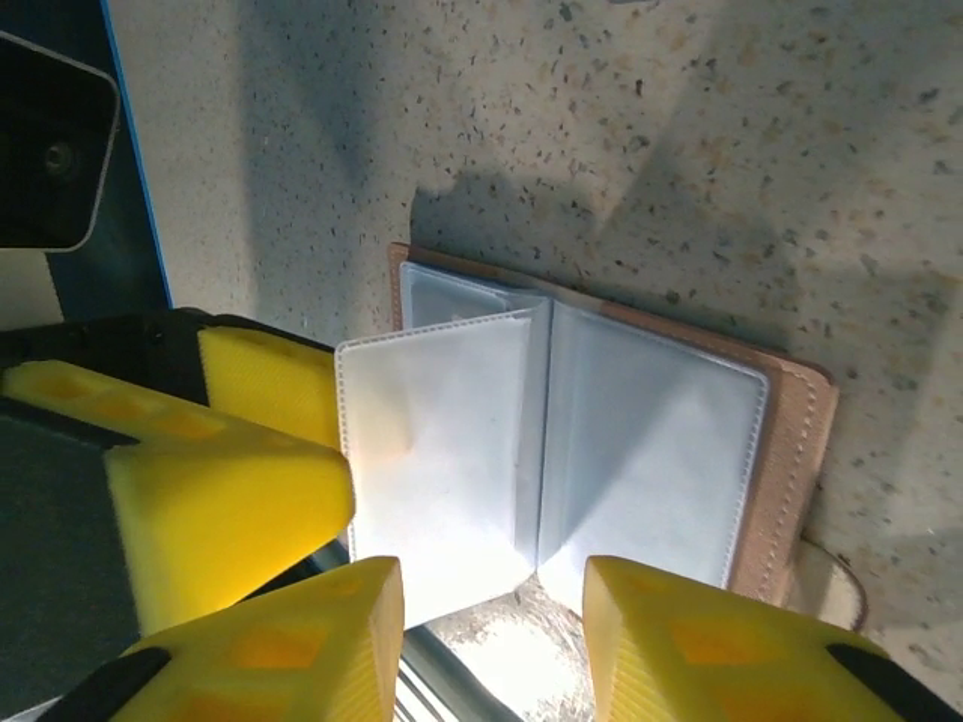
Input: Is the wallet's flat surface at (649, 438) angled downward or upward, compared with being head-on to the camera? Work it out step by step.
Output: Normal (right, down, forward): (-0.76, 0.22, -0.61)
Result: Down
